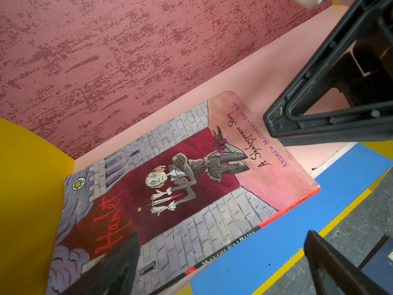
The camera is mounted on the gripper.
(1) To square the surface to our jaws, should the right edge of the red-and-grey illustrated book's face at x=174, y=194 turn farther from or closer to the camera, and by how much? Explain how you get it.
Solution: Normal (right, down, forward): (-0.37, -0.63, -0.68)
Line between the fingertips: (0.99, 0.00, -0.14)
Result: Turn it farther from the camera by 15 deg.
